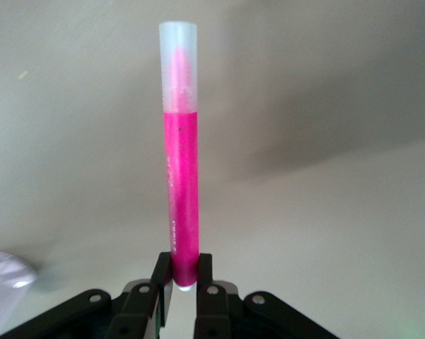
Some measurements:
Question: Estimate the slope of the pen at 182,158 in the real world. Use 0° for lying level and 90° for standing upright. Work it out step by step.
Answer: Ends: upper 179,21; lower 184,290
Axis, lower to upper (right, down, forward): (0.02, -0.94, -0.35)
Up: (-0.11, 0.58, -0.80)
Result: 15 deg.

